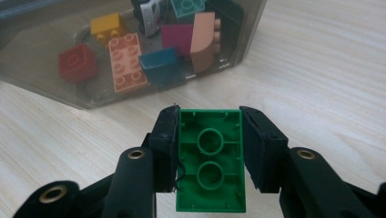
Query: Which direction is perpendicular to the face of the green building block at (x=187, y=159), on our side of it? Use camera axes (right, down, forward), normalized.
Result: (0.01, -0.39, -0.92)
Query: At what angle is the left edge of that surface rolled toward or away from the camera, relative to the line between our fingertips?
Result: 0 degrees
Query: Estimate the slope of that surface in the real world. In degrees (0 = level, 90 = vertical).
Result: 8 degrees
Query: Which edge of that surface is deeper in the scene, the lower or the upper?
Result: upper
